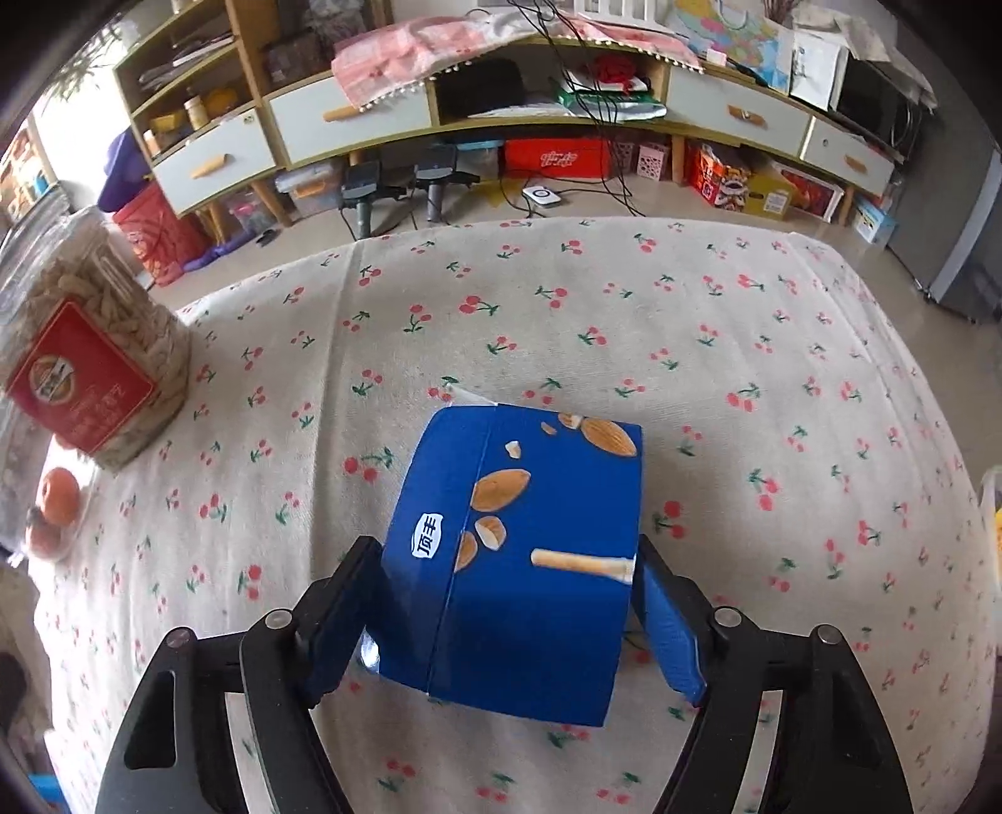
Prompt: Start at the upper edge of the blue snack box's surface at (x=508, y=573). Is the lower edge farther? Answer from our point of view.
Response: no

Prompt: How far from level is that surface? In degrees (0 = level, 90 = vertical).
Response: 7 deg

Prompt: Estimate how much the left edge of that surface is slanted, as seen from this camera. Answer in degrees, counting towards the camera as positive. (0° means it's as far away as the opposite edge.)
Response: -5

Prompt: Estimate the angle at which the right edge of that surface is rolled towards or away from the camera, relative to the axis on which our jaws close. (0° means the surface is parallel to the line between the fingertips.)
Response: 6 deg towards

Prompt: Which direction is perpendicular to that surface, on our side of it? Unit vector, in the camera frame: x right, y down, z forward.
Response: x=-0.11, y=-0.60, z=-0.79

